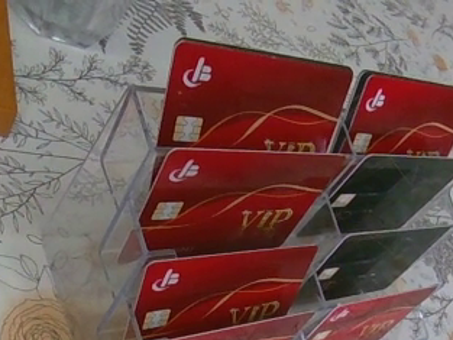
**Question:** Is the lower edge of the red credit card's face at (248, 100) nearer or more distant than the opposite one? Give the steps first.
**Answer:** Normal (right, down, forward): (0.59, 0.39, -0.71)
Result: More distant

